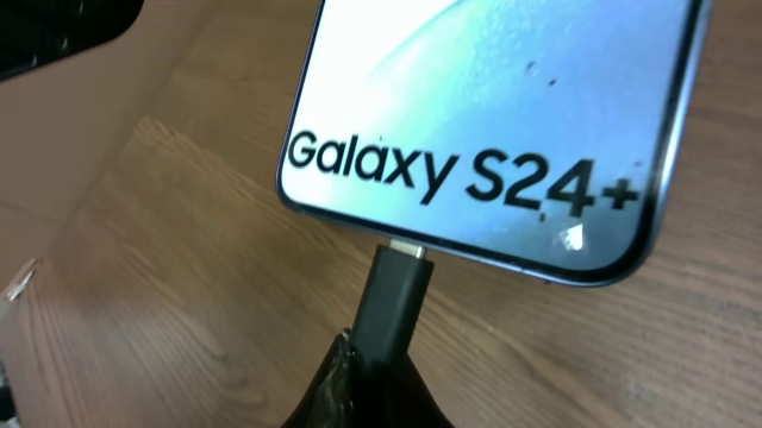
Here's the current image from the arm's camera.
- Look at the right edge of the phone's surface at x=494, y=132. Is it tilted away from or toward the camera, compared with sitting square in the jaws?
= Toward.
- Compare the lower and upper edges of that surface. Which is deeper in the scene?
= Upper.
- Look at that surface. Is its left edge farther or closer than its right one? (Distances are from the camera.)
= Farther.
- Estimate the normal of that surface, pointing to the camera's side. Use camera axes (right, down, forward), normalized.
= [-0.48, -0.17, -0.86]
